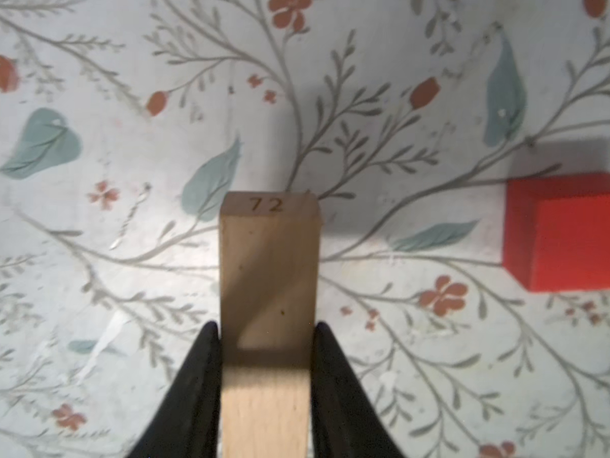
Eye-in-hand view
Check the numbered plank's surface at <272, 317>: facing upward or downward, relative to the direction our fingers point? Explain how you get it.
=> Normal (right, down, forward): (0.07, 0.42, -0.90)
Fingers: (-0.10, -0.64, 0.77)
Result: Upward
